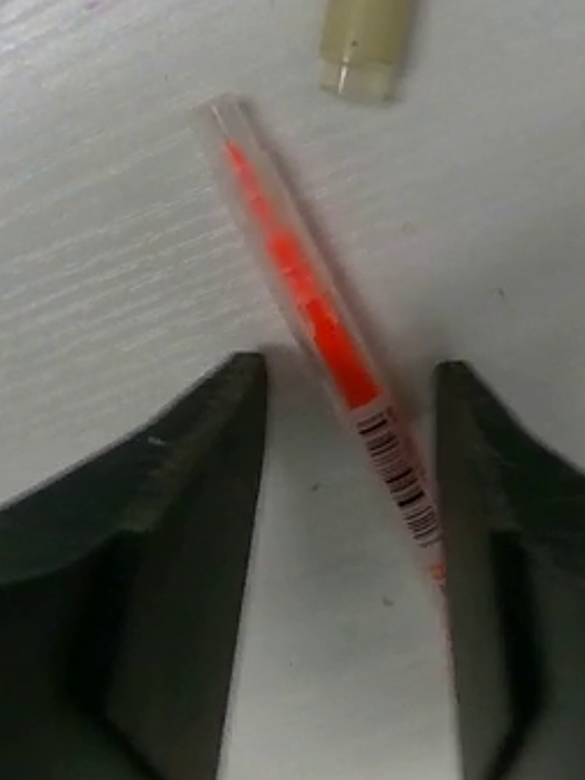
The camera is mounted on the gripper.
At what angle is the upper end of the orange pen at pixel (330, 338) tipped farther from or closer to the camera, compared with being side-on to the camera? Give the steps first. Ends: upper (205, 105); lower (459, 575)
Axis, lower to upper (right, down, forward): x=-0.48, y=-0.84, z=-0.26
Result: Closer to the camera by 14°
